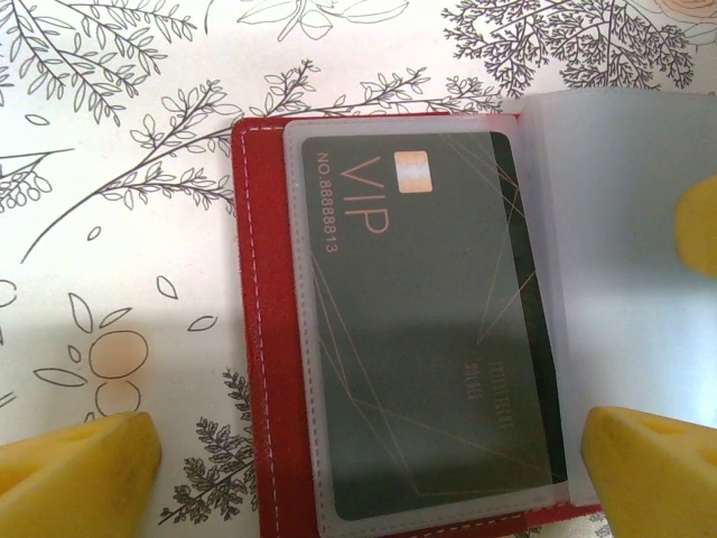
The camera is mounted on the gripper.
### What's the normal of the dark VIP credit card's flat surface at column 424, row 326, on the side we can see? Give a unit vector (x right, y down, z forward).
x=0.13, y=-0.23, z=-0.96

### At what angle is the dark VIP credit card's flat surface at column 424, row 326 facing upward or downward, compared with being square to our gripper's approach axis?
up by 39°

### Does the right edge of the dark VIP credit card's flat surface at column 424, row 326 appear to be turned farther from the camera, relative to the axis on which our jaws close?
yes

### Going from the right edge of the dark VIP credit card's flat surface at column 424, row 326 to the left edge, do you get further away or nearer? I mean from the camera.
nearer

